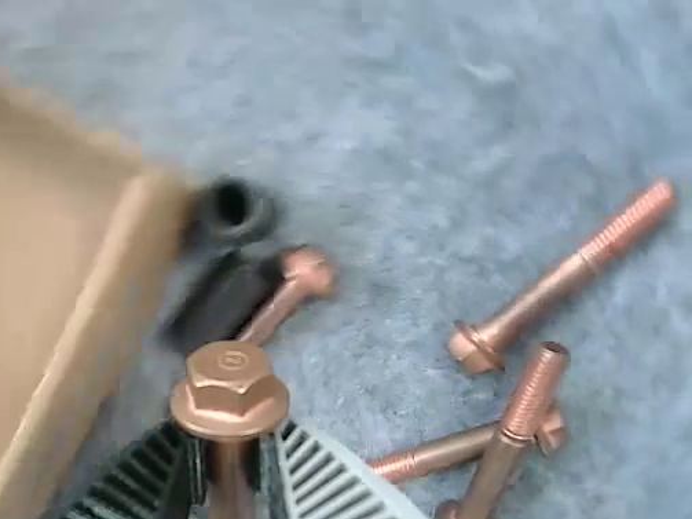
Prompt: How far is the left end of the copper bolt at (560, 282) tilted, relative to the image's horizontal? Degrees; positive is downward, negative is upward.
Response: 39

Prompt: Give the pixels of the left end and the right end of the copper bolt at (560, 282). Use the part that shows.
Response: (459, 362) and (676, 189)

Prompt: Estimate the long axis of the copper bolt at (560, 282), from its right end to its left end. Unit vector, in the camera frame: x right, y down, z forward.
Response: (-0.76, 0.65, -0.02)

